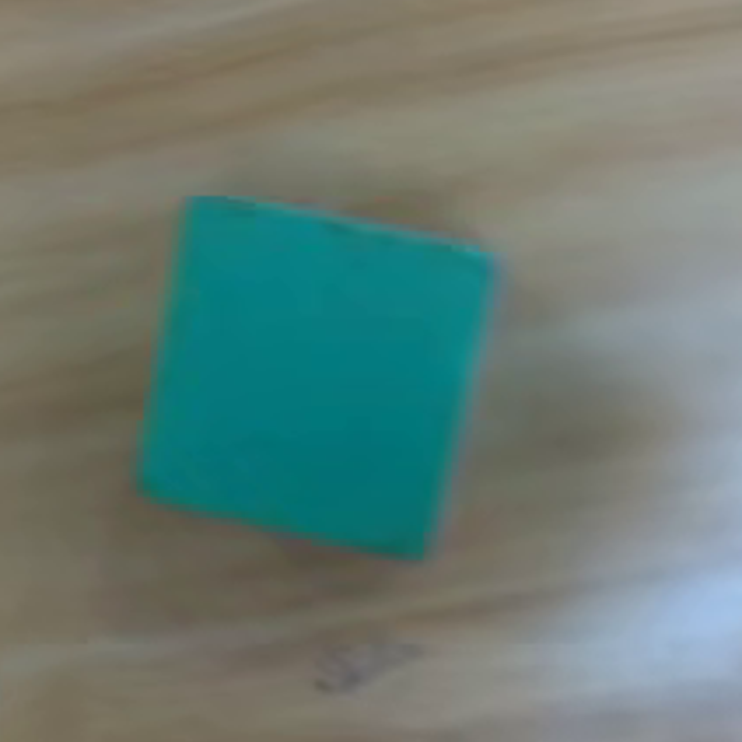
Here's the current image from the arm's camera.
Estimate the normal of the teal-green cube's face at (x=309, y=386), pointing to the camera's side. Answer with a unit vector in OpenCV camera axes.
x=-0.06, y=0.09, z=-0.99

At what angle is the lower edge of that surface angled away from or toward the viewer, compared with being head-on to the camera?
Away from the viewer by 6 deg

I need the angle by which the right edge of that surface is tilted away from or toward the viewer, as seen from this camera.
Toward the viewer by 6 deg

